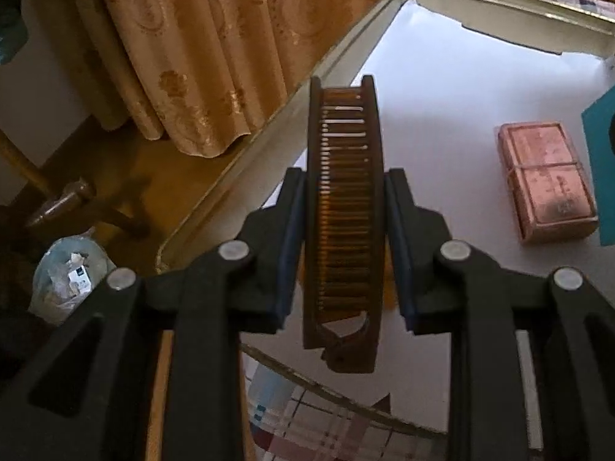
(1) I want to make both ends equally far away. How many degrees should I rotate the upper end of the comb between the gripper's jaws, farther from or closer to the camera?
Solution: turn it closer to the camera by 16 degrees
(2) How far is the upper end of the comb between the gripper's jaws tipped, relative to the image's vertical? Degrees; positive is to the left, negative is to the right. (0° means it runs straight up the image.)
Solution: -1
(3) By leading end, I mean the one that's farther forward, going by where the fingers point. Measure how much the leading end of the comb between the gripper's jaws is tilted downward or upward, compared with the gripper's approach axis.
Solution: upward by 40 degrees
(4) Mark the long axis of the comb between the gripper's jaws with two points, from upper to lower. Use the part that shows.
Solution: (347, 76) and (342, 373)
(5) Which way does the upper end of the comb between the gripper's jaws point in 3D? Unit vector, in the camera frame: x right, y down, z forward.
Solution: [0.06, -0.97, 0.22]
